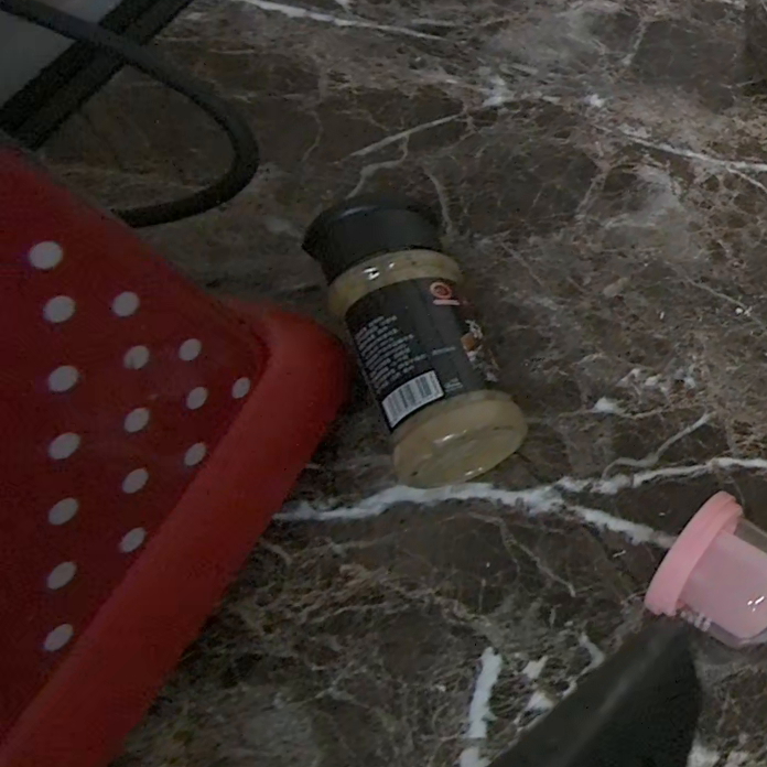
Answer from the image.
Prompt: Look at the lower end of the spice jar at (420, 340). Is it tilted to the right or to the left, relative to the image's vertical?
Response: Right.

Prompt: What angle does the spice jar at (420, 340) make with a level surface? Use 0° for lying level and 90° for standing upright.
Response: 2°.

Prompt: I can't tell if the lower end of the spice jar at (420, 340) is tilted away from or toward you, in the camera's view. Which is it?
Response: Toward.

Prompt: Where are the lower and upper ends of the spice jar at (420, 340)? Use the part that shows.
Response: (474, 476) and (363, 196)

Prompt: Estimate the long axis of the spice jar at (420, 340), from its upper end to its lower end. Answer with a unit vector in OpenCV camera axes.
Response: [0.29, 0.83, -0.47]

